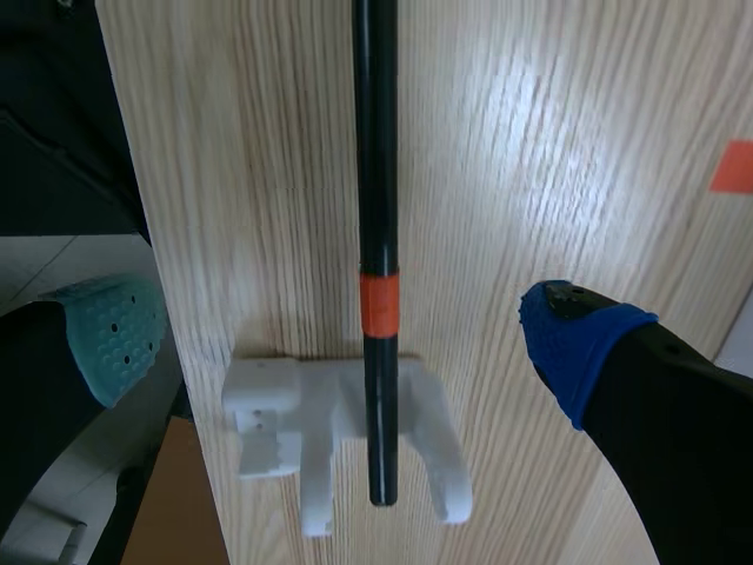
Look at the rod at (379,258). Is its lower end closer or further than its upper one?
further
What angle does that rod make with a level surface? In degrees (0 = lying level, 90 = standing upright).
6 deg
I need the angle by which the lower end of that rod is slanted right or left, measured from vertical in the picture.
right by 1 deg
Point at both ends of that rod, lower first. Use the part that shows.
(385,505) and (372,0)
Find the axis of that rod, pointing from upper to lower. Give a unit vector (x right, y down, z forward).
[0.03, 0.90, 0.44]
